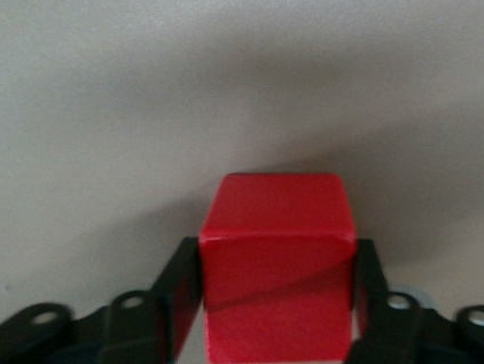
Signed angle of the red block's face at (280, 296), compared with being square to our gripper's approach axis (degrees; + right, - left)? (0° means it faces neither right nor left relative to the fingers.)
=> 1
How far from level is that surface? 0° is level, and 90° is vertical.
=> 2 degrees
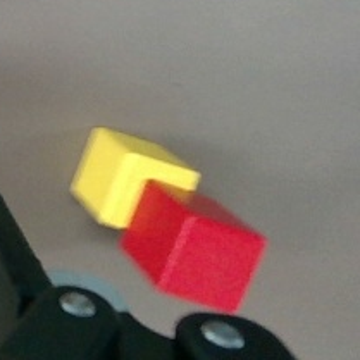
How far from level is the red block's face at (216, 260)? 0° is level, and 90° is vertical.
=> 2 degrees
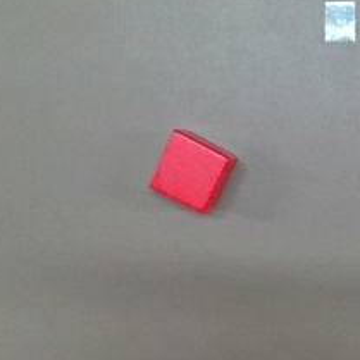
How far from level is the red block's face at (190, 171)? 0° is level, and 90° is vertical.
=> 6 degrees
